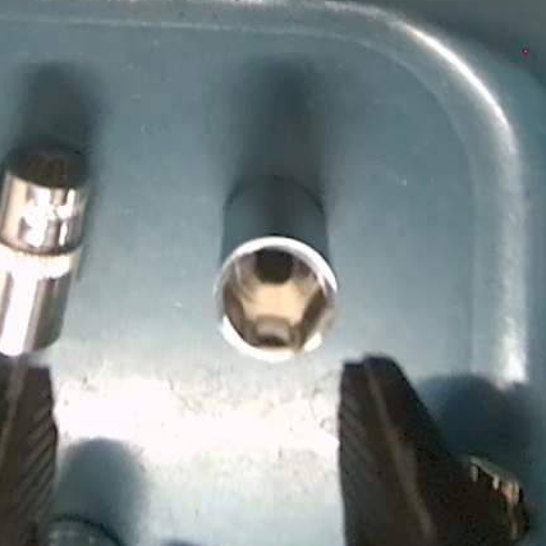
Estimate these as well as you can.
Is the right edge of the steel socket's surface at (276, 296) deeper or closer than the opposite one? Closer
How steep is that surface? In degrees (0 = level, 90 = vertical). 11 degrees
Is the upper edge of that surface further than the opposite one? Nope
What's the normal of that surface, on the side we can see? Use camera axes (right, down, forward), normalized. x=-0.15, y=0.32, z=-0.93
